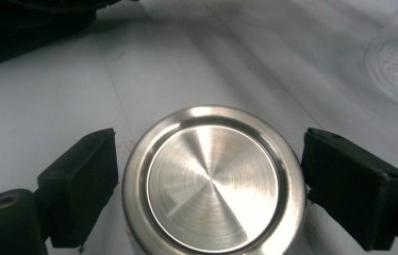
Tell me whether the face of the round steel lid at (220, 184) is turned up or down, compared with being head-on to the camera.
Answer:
Up
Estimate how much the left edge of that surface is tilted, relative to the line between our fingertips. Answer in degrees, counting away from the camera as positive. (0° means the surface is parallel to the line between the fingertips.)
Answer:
7
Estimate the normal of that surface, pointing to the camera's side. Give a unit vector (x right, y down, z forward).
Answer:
(-0.07, -0.51, -0.86)
